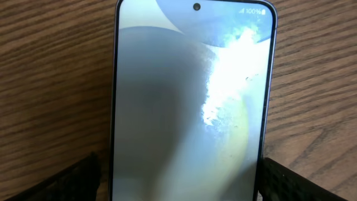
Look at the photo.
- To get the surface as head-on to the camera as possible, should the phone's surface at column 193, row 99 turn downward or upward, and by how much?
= Turn it 5 degrees up
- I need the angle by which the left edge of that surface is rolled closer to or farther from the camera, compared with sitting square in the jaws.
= 1 degree closer
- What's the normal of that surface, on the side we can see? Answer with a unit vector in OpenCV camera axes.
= (0.02, 0.09, -1.00)
